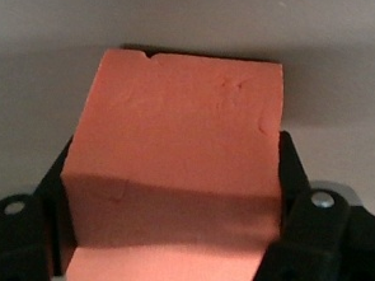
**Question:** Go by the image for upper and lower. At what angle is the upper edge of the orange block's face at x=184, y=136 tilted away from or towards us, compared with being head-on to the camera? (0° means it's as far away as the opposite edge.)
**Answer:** 35 degrees away

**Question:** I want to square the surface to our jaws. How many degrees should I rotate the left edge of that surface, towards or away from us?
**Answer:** turn it 3 degrees away from us

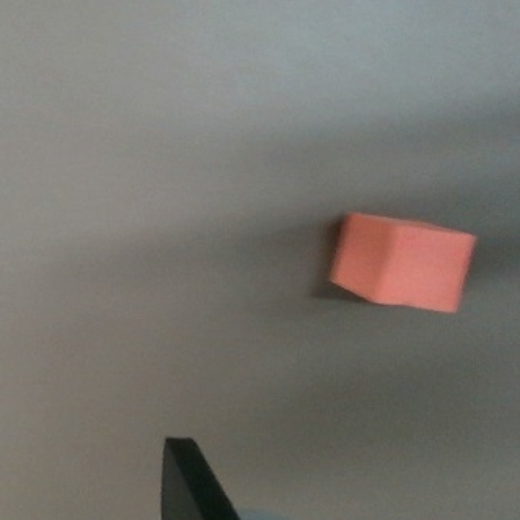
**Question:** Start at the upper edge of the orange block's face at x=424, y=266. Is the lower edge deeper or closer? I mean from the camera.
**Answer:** deeper

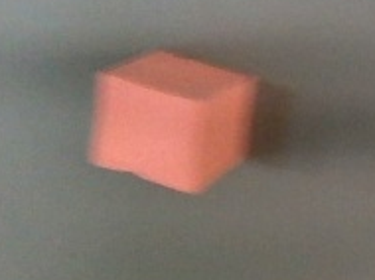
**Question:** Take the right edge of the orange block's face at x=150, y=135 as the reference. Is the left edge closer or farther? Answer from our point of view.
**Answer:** farther

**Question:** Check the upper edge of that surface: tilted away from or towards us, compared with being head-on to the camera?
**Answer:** towards

